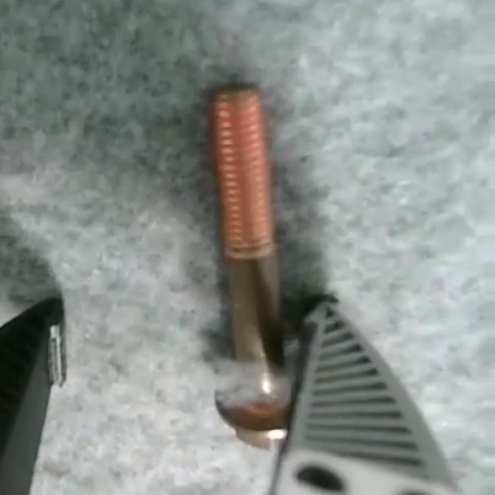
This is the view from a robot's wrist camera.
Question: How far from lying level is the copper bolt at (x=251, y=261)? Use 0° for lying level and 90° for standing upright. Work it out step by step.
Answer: Ends: lower (x=270, y=445); upper (x=235, y=87)
Axis, upper to lower (right, down, forward): x=0.08, y=0.90, z=0.42
Up: x=0.16, y=0.49, z=-0.86
Result: 5 deg

